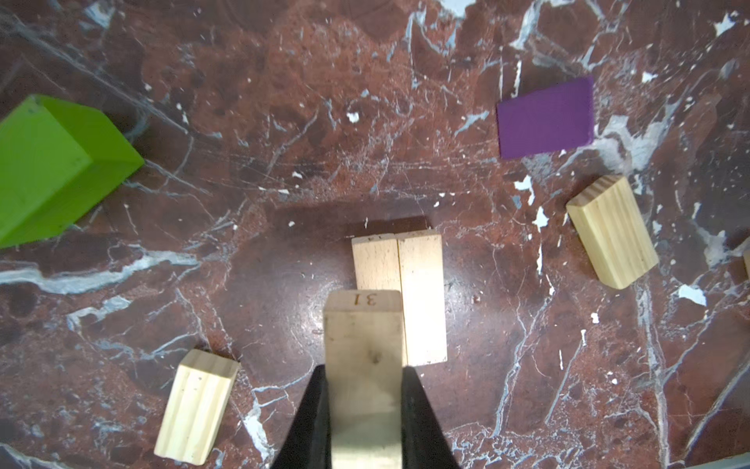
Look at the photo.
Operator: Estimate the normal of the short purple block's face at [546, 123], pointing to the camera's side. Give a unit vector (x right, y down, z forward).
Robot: x=-0.63, y=0.31, z=-0.71
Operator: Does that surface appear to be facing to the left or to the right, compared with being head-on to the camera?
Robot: Left.
